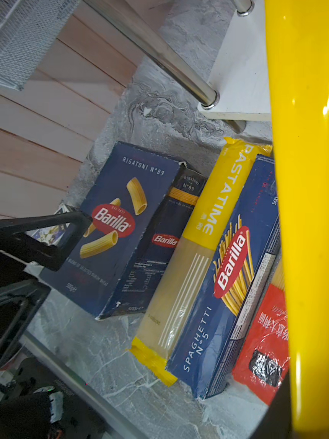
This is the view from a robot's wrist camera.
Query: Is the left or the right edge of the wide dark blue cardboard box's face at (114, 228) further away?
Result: left
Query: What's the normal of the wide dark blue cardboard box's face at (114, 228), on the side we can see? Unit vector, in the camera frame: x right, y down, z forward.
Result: [-0.73, -0.30, -0.61]
